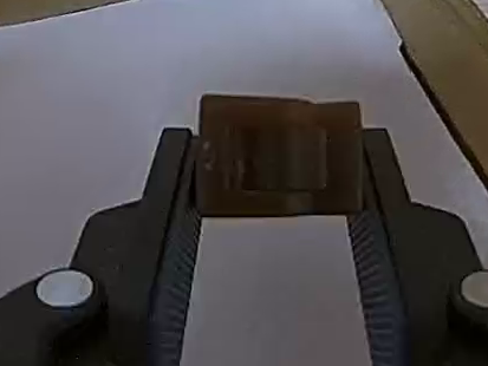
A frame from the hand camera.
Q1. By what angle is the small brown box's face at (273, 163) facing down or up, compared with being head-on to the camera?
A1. Down by 7°.

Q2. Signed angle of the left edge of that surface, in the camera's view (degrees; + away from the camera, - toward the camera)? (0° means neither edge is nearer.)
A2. 0

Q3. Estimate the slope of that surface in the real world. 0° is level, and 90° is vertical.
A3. 49°.

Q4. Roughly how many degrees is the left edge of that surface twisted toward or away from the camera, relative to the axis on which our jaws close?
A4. Away by 1°.

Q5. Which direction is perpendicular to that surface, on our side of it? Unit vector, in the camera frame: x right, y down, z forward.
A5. [-0.04, 0.14, -0.99]

